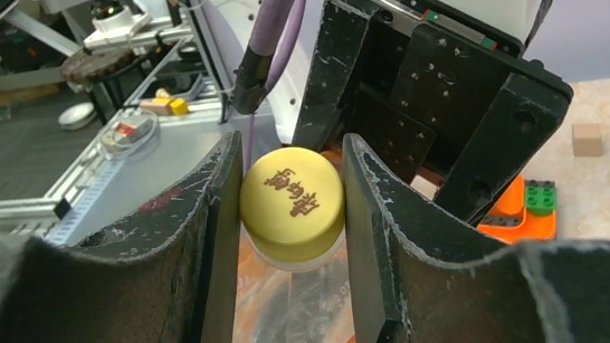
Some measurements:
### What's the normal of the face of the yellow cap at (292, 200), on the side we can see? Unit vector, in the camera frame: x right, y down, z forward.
(-0.05, -0.41, -0.91)

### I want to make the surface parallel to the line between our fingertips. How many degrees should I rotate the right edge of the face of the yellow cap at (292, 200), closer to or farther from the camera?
Turn it farther from the camera by 3°.

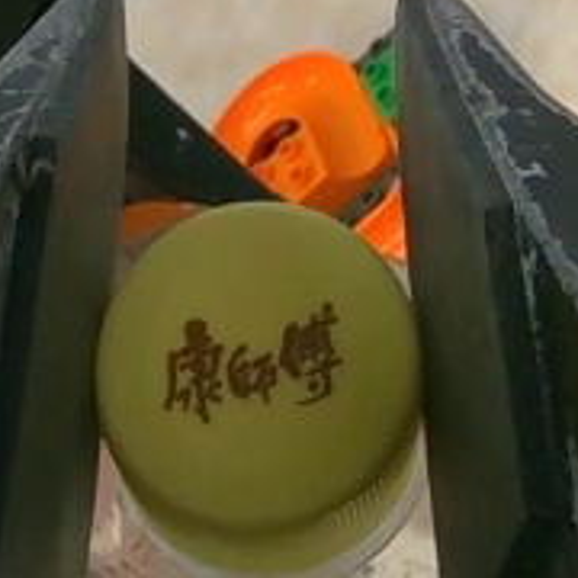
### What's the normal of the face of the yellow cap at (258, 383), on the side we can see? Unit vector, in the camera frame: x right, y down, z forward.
(0.02, -0.17, -0.99)

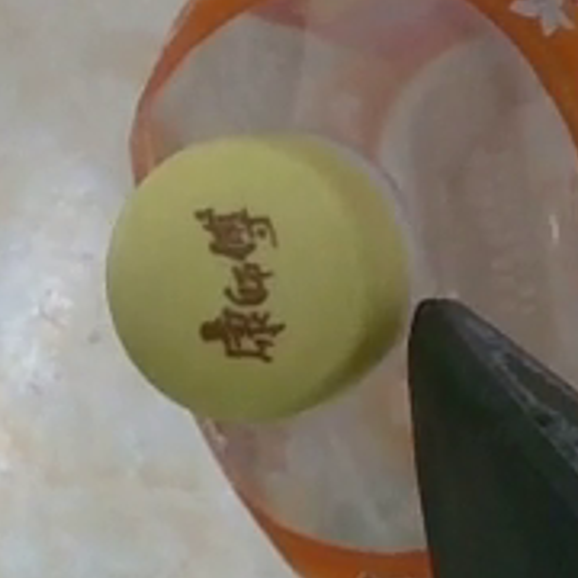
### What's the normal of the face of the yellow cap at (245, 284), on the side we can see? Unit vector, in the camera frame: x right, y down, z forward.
(-0.15, 0.07, -0.99)

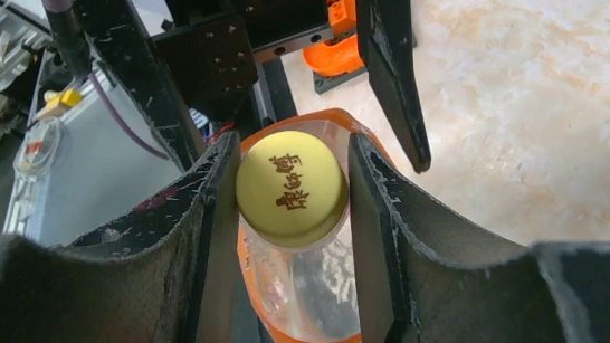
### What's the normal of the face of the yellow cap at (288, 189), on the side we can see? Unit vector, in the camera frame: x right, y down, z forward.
(-0.10, -0.21, -0.97)

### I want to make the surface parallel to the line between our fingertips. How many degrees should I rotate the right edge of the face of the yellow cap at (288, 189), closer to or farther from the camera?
Turn it farther from the camera by 6°.

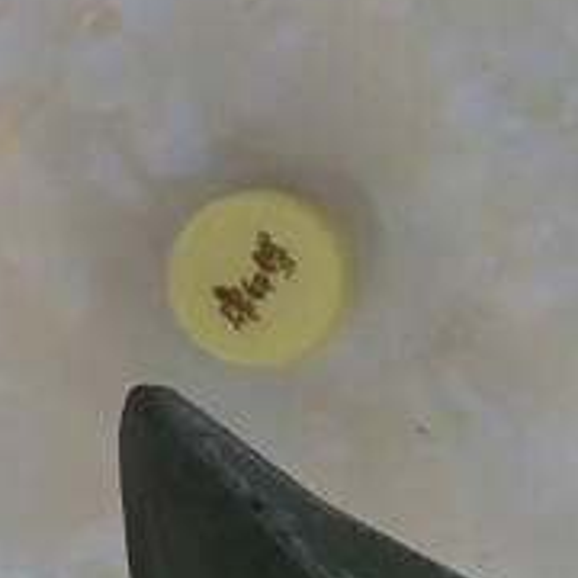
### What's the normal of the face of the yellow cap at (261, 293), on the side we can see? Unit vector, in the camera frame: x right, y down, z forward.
(-0.14, 0.05, -0.99)

